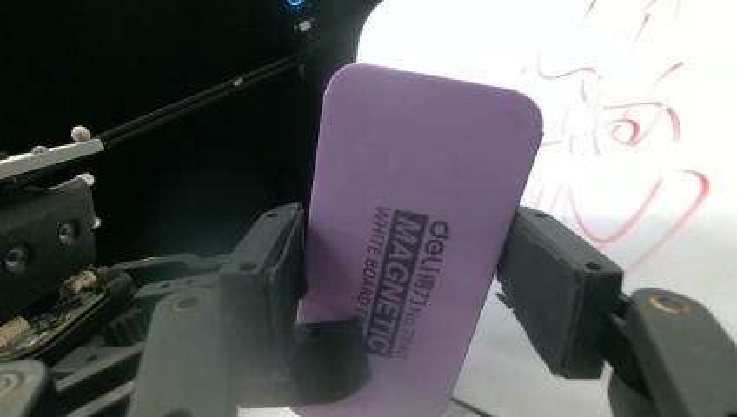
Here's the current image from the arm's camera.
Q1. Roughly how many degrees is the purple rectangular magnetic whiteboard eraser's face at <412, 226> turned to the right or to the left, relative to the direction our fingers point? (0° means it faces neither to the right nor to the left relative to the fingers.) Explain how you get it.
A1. Normal (right, down, forward): [-0.09, 0.23, -0.97]
Fingers: [-0.01, -0.31, 0.95]
Result: Left by 6°

